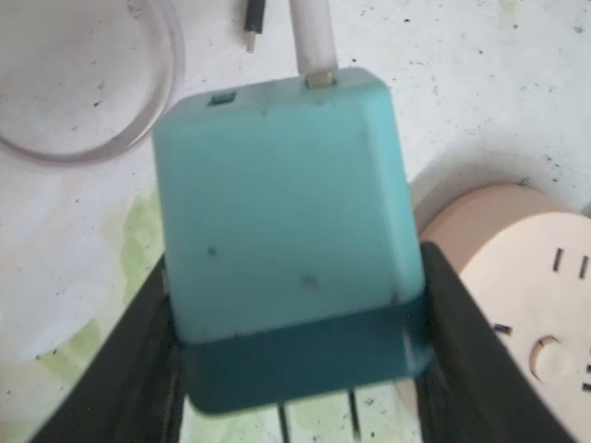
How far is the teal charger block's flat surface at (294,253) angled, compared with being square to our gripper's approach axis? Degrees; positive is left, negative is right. -2
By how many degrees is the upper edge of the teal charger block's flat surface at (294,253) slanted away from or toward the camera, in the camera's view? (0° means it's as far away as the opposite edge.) 25° toward
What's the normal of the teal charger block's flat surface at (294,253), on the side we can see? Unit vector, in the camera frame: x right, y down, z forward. (0.02, 0.37, -0.93)
